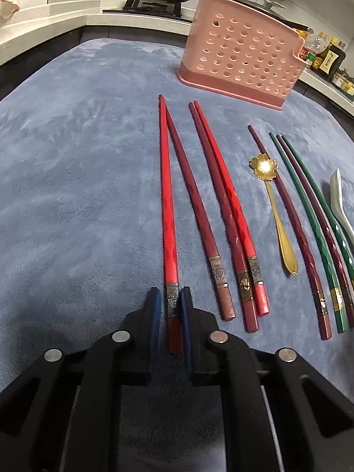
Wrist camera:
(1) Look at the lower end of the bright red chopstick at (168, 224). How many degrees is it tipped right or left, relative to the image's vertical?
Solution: right by 3 deg
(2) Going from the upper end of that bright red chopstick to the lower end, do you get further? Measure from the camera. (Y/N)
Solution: N
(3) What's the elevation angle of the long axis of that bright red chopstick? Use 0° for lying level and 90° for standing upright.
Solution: 0 deg
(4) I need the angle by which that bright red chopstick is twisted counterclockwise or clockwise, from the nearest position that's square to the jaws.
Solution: counterclockwise by 4 deg
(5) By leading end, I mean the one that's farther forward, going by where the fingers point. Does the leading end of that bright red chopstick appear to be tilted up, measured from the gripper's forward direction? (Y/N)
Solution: Y
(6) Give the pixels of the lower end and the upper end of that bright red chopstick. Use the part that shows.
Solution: (175, 353) and (162, 95)
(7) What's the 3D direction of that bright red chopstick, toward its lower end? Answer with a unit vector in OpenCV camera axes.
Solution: [0.06, 0.89, -0.46]
